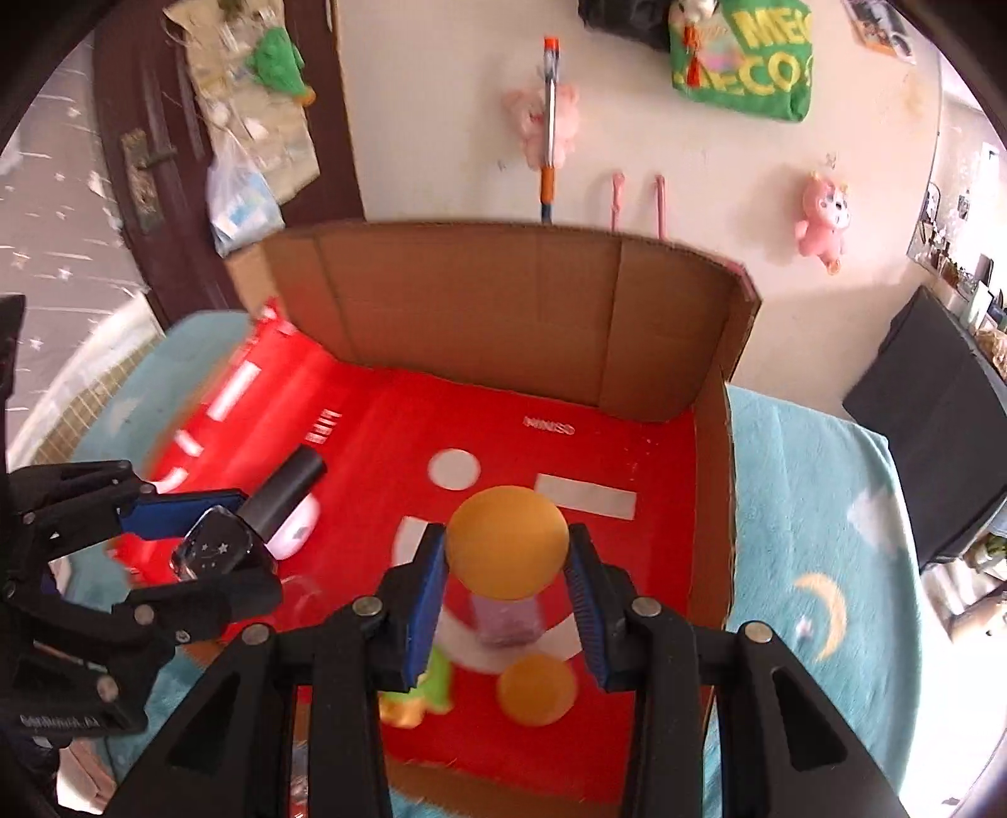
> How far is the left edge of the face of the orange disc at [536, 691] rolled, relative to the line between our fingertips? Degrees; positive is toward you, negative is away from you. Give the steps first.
Normal (right, down, forward): (-0.06, -0.66, -0.75)
Line between the fingertips: (1.00, 0.00, 0.00)
Result: -3
